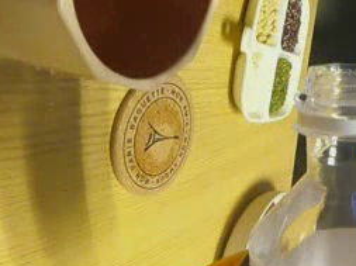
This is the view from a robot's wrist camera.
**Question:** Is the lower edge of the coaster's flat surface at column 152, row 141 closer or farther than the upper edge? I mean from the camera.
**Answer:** farther

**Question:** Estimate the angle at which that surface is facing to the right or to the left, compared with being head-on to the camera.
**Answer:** right by 56°

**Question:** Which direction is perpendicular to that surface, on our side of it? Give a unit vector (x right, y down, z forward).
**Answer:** [0.85, 0.17, -0.50]

